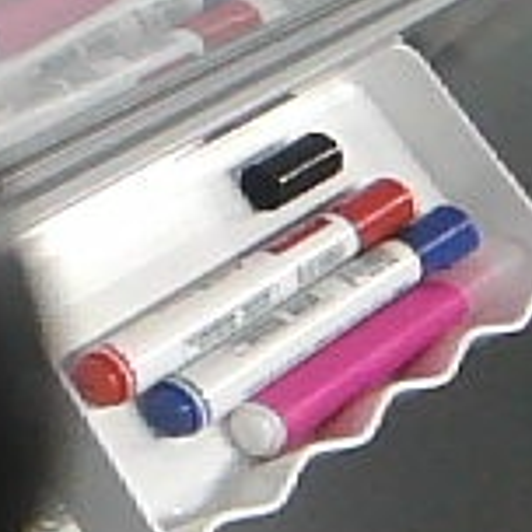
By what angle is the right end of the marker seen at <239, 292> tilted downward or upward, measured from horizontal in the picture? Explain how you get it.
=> Ends: right <408, 190>; left <77, 390>
Result: Up by 31 deg.
